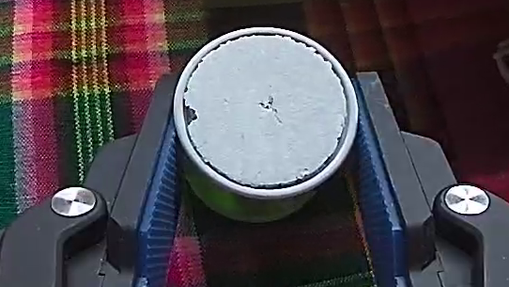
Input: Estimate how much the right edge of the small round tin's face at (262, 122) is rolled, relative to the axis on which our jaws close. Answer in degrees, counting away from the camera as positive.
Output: 4
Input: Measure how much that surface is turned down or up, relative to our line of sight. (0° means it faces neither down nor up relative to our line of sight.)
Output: 20° up.
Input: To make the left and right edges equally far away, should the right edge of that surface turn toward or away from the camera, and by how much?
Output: Turn it 4° toward the camera.
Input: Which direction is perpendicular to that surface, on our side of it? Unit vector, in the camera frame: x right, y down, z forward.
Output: x=0.06, y=-0.31, z=-0.95
